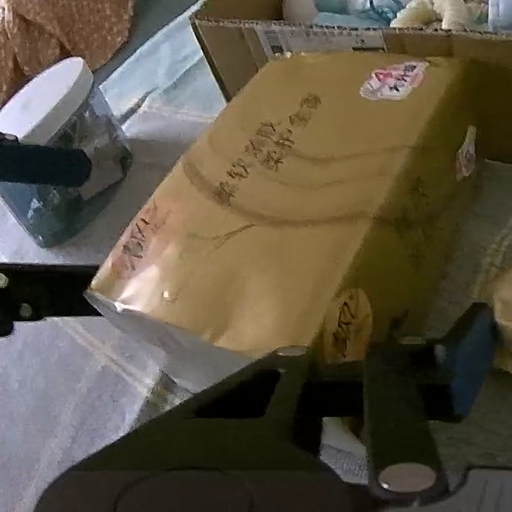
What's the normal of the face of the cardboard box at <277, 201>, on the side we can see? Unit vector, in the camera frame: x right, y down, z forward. x=-0.43, y=-0.61, z=-0.67
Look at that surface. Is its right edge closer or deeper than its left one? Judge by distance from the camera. Closer
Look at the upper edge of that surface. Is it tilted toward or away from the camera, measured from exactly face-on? Away from the camera
